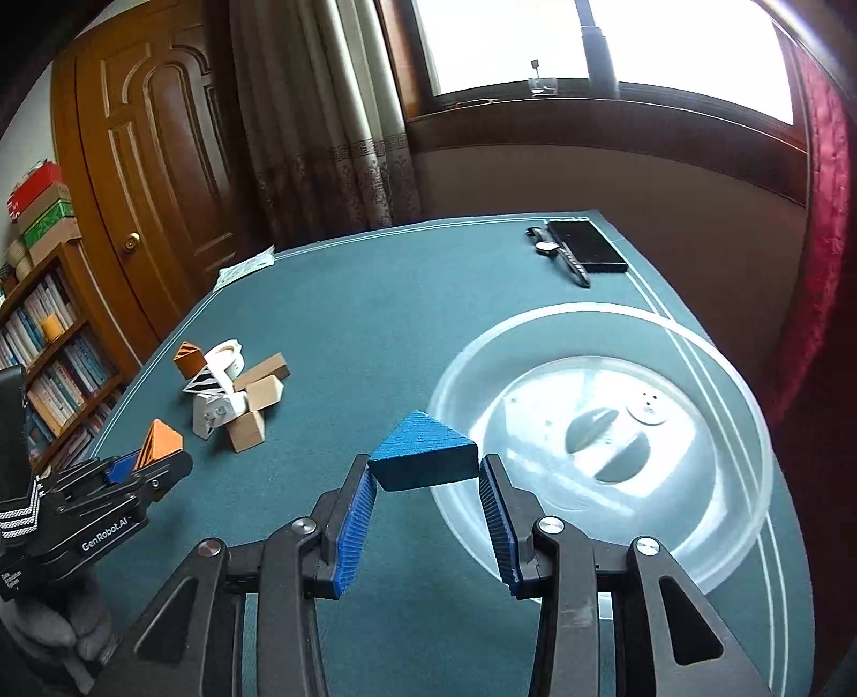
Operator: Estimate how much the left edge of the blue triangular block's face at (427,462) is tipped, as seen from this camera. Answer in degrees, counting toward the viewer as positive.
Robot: 4
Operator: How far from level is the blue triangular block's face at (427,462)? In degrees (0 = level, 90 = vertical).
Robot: 75 degrees
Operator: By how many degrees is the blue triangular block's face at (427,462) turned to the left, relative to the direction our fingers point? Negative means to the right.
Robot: -3
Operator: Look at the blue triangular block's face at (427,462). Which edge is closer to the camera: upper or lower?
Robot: Upper
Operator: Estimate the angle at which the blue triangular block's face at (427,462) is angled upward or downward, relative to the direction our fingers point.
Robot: 14 degrees down
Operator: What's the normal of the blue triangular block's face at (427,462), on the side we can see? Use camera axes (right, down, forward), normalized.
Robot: (0.05, 0.39, -0.92)
